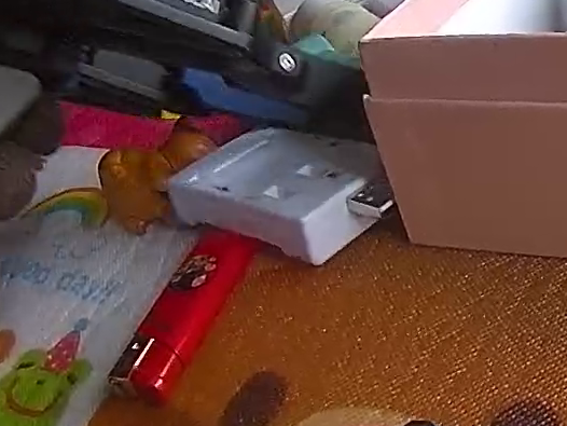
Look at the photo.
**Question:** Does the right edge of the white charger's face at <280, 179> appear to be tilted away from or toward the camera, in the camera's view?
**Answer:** toward

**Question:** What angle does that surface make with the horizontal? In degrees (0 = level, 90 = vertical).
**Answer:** 6°

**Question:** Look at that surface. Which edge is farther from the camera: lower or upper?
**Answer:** upper

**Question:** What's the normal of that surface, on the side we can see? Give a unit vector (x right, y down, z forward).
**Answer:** x=-0.25, y=-0.82, z=-0.51

